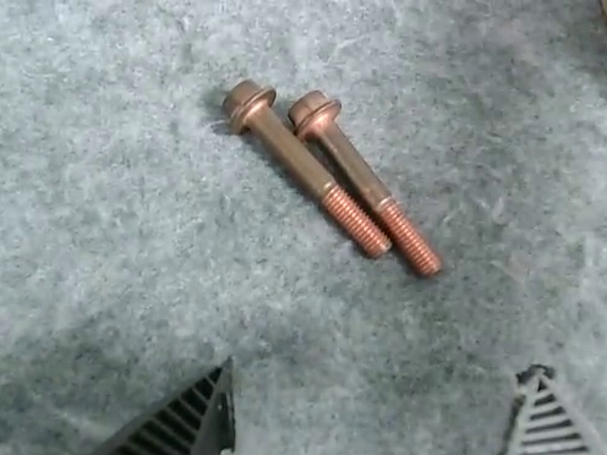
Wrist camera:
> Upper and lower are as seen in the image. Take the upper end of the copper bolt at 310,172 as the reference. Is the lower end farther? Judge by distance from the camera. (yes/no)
No
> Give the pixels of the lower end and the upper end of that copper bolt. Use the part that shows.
384,252 and 232,89
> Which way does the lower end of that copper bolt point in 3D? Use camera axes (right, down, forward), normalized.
(0.68, 0.73, -0.10)
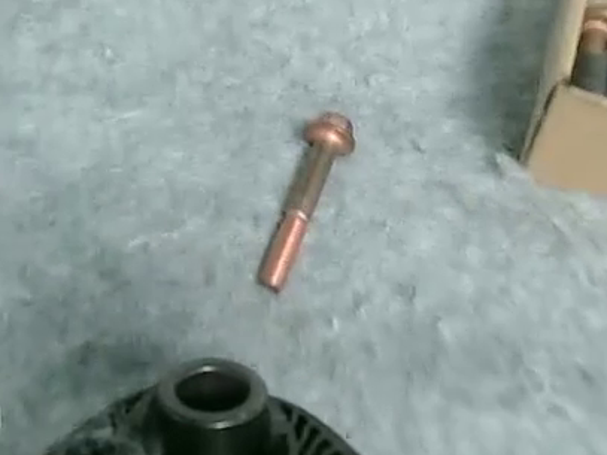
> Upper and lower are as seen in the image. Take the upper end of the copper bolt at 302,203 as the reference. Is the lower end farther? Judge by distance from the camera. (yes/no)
No
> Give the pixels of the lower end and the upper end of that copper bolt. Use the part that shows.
267,288 and 337,113
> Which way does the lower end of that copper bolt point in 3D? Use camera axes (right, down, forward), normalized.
(-0.30, 0.78, -0.54)
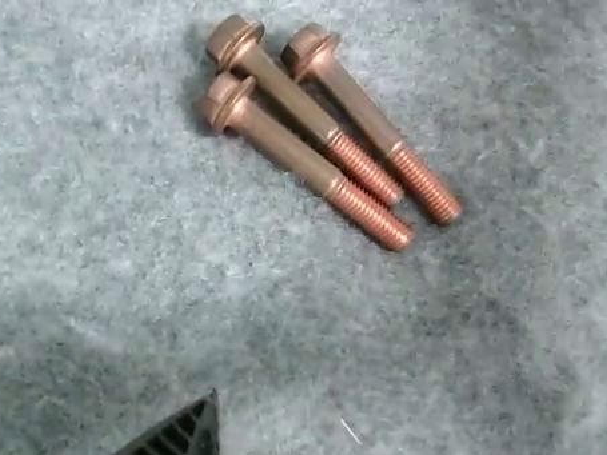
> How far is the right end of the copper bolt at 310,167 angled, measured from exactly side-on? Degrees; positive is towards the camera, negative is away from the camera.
-1
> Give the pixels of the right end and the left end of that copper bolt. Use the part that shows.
408,243 and 208,88
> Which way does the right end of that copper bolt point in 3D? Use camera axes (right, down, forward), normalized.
(0.80, 0.60, 0.07)
